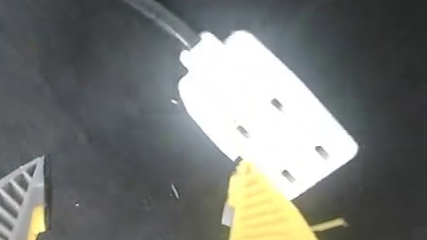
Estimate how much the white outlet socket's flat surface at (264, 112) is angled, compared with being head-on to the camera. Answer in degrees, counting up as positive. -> -27
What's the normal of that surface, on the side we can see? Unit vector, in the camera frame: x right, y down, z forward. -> (0.06, 0.46, -0.89)
